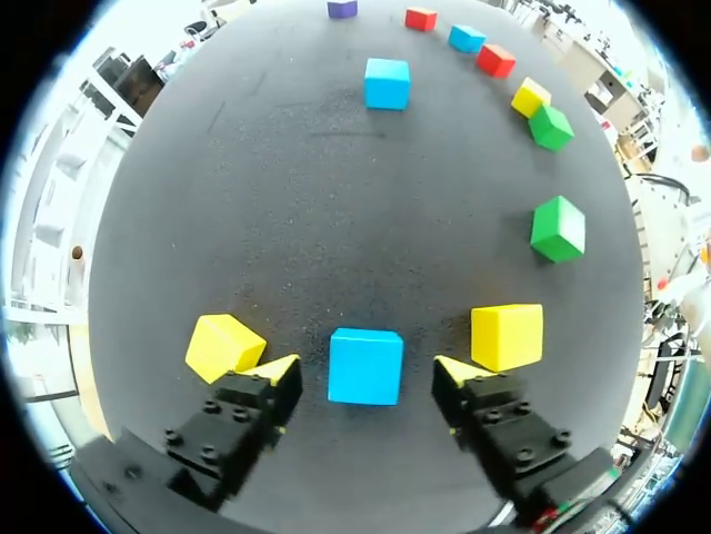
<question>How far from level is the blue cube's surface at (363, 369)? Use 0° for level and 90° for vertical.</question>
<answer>3 degrees</answer>
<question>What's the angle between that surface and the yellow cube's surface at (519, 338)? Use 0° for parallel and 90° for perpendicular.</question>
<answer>4 degrees</answer>
